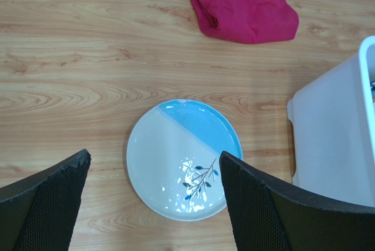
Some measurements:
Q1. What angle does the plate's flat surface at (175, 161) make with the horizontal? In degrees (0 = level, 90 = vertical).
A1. 0°

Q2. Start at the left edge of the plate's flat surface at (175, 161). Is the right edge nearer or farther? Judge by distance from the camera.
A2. farther

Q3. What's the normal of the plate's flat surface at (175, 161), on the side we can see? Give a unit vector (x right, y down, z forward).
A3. (0.32, -0.23, -0.92)

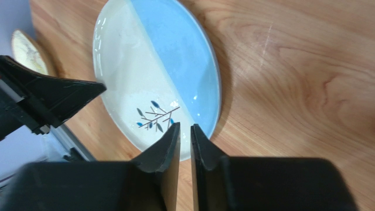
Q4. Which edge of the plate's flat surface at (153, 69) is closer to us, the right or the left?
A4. the right edge

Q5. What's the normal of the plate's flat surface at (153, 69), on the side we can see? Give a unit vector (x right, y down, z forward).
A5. (-0.58, 0.31, -0.76)

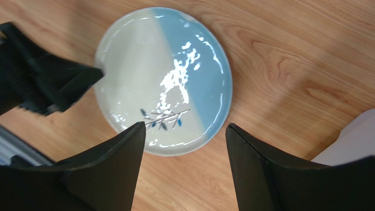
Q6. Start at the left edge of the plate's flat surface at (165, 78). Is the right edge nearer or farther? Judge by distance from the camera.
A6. nearer

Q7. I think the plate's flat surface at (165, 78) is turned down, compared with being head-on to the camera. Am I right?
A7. yes

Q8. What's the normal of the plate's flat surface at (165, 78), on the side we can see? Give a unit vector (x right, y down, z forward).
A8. (-0.27, 0.28, -0.92)

